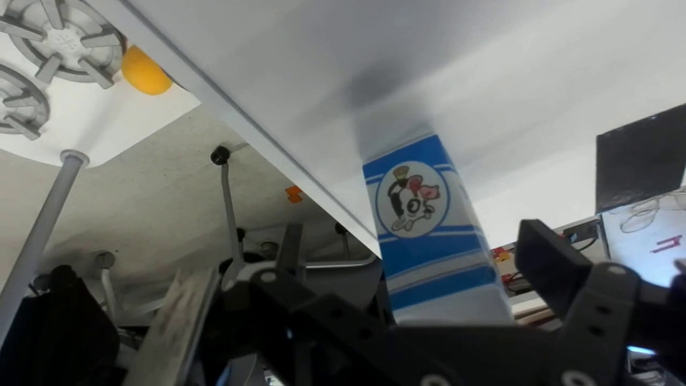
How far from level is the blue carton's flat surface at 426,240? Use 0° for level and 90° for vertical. 85 degrees
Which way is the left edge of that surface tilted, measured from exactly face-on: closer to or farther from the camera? Farther
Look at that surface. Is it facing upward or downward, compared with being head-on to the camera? Up
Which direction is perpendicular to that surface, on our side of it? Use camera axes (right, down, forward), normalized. (-0.46, -0.47, -0.76)
